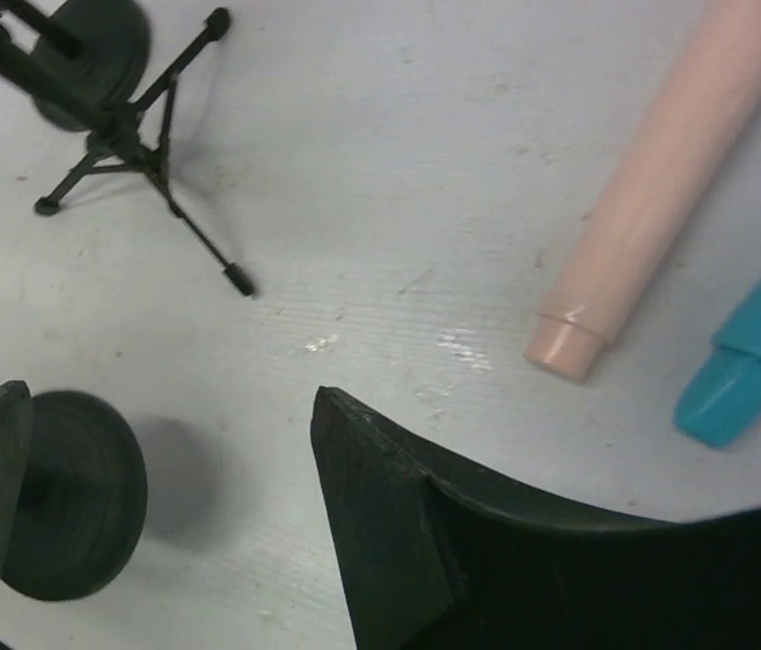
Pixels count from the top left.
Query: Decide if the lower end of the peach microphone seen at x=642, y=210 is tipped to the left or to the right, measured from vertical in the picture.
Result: Left
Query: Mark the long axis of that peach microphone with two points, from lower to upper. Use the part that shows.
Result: x=557, y=374 and x=756, y=0
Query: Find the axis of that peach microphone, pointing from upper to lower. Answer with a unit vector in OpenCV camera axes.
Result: x=-0.41, y=0.91, z=0.00
